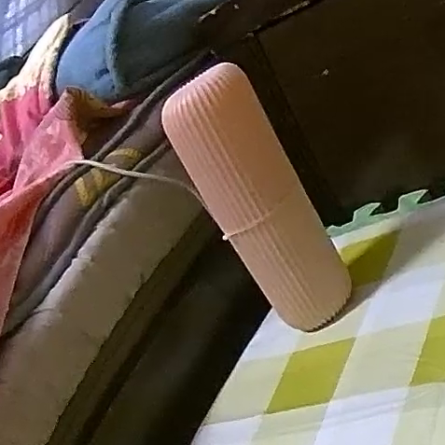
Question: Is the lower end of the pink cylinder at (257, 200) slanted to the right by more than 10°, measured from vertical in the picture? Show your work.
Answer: Ends: lower (327, 322); upper (195, 76)
Result: yep

